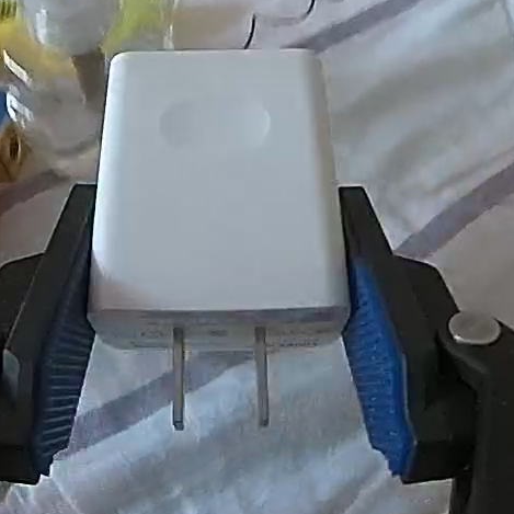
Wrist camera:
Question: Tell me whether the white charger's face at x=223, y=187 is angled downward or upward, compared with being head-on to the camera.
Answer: up

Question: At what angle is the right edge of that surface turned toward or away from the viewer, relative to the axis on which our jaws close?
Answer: 2 degrees toward

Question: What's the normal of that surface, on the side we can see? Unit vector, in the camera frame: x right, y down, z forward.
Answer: x=0.02, y=-0.37, z=-0.93

